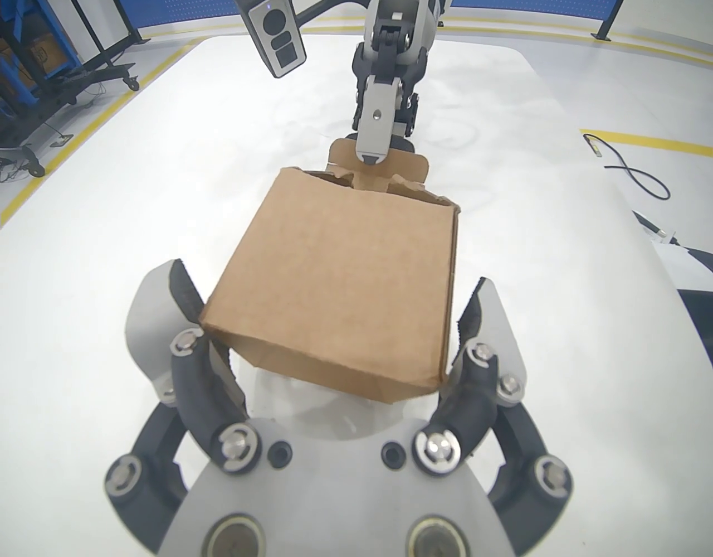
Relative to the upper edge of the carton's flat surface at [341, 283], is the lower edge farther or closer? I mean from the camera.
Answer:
closer
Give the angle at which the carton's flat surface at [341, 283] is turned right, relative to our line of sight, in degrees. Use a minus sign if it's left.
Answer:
1
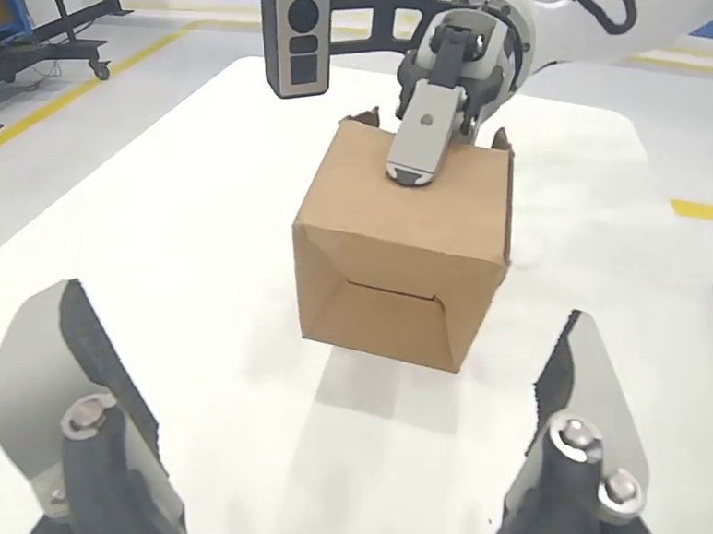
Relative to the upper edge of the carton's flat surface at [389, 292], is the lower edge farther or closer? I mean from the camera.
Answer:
farther
